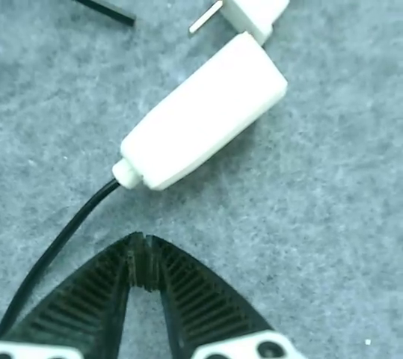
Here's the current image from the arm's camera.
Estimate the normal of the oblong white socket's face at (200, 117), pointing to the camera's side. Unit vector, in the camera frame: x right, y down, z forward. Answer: [-0.03, 0.06, -1.00]
